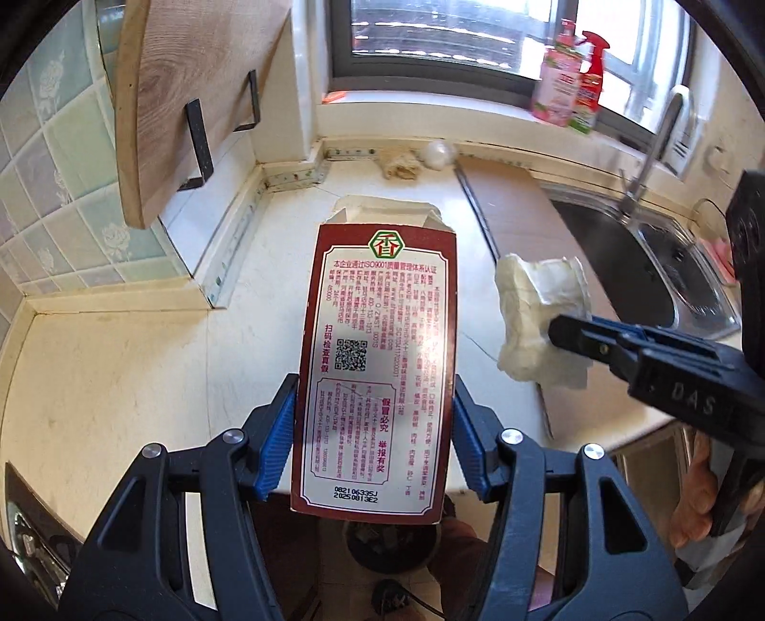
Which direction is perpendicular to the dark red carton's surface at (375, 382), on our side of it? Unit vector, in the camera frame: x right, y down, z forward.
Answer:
(-0.01, -0.23, -0.97)
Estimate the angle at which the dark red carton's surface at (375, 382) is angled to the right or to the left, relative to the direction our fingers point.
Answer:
left by 3 degrees
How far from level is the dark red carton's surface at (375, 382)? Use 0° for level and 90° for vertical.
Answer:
22 degrees
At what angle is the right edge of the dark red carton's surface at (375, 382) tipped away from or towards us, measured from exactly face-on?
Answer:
towards by 2 degrees
